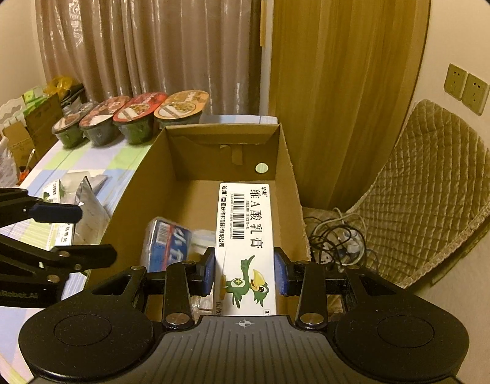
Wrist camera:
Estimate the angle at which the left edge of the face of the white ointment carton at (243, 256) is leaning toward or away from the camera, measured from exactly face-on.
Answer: 0 degrees.
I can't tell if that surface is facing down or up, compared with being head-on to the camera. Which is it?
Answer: Up.
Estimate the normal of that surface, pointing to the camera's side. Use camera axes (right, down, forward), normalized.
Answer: (0.01, -0.59, -0.80)
